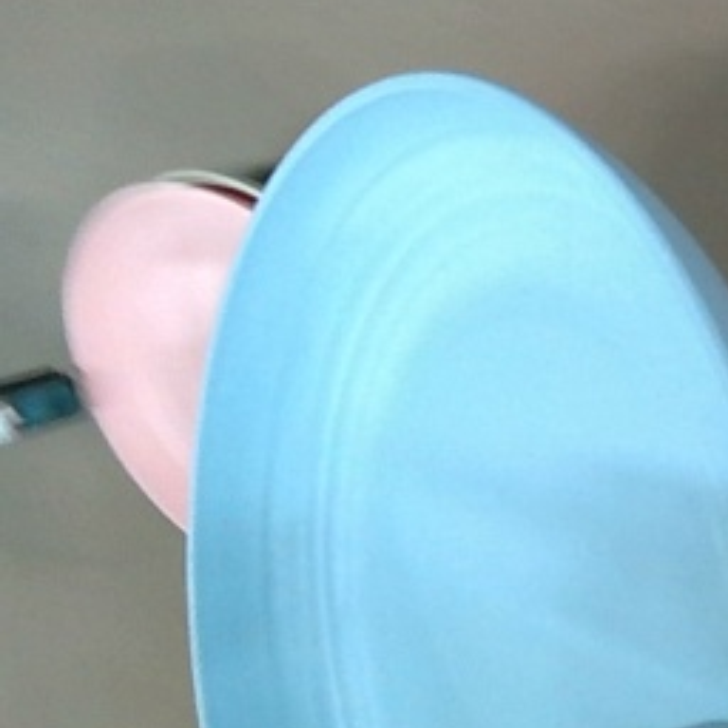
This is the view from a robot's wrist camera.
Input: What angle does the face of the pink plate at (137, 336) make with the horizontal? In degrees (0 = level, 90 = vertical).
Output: 4 degrees
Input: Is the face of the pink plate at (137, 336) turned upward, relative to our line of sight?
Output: no
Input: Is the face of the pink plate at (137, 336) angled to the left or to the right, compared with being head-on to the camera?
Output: to the left
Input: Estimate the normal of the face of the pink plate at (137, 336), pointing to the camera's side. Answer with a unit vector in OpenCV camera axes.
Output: x=-0.71, y=0.38, z=-0.59
